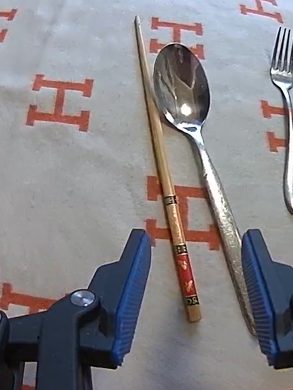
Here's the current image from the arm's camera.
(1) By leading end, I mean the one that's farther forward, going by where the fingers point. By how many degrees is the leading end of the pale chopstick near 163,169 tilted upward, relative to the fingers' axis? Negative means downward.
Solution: 50
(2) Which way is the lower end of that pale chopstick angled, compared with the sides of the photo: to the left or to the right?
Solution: to the right
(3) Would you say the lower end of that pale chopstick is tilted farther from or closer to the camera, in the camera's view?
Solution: closer to the camera
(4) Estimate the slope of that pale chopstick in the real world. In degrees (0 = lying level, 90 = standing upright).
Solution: 1°
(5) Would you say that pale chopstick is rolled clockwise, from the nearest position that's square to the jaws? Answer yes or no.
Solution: no
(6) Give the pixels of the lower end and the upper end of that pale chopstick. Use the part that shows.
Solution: 196,321 and 136,16
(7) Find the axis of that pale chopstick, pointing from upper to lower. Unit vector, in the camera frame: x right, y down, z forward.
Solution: (0.16, 0.94, -0.30)
